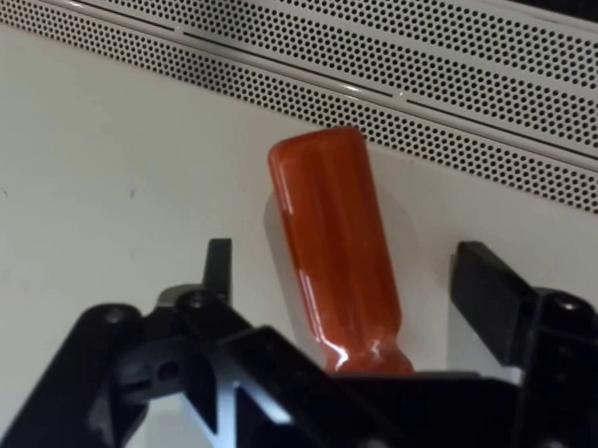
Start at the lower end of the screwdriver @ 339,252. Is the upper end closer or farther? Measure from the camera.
Closer.

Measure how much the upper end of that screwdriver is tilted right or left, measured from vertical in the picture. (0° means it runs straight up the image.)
12 deg left.

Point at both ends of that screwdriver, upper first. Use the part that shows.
313,132 and 367,381

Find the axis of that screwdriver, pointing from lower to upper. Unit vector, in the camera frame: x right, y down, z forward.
x=-0.22, y=-0.96, z=-0.17

